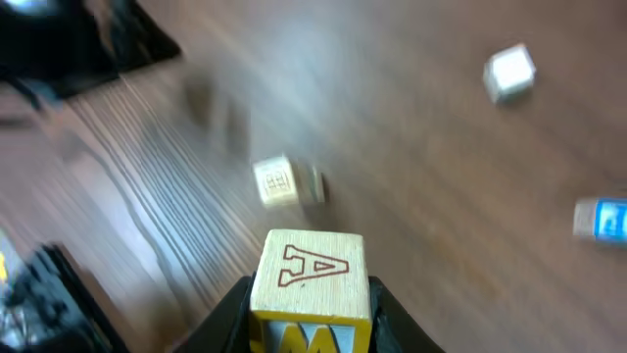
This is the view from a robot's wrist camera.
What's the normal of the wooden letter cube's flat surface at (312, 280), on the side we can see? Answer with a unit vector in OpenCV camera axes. [0.01, -0.83, -0.56]
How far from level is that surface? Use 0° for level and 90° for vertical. 51 deg
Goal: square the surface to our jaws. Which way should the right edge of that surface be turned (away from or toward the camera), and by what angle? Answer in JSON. {"turn": "none", "degrees": 0}
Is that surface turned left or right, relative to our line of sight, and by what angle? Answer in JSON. {"direction": "none", "degrees": 0}
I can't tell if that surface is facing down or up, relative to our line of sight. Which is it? Up
